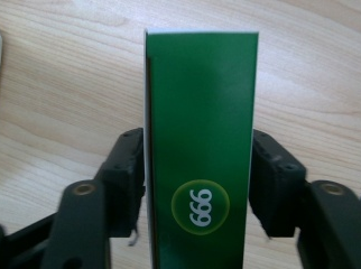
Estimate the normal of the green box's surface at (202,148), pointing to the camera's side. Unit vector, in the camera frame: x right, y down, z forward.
x=0.03, y=0.26, z=-0.96

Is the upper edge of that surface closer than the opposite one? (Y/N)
Y

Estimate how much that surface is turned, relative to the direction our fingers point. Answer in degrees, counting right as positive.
0

